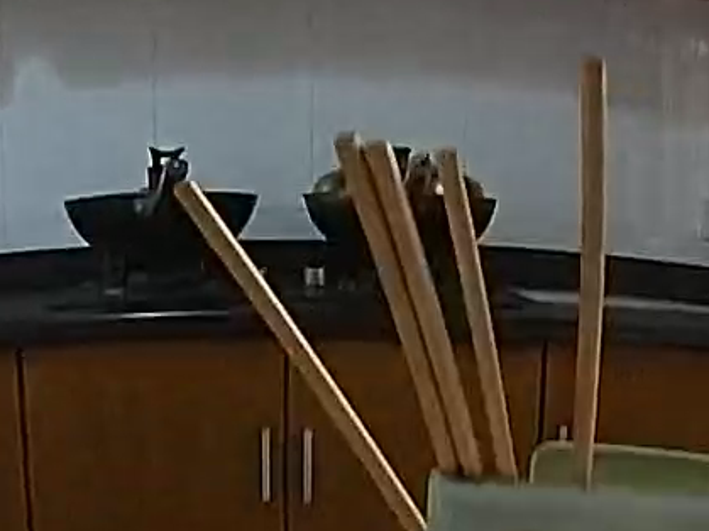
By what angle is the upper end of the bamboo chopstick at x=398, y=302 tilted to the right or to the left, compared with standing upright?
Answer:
18° left.
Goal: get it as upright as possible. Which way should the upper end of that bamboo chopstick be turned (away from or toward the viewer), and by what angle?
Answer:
Turn it 25° away from the viewer.
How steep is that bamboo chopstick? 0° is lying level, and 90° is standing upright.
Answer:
60°.
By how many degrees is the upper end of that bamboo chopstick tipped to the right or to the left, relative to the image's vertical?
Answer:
17° left.
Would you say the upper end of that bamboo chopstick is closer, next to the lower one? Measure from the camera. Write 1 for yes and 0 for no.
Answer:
1
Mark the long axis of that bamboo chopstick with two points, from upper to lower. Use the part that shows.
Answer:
x=343, y=133 and x=449, y=473
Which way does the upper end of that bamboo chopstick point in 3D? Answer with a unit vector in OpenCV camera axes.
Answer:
[-0.28, -0.87, -0.41]
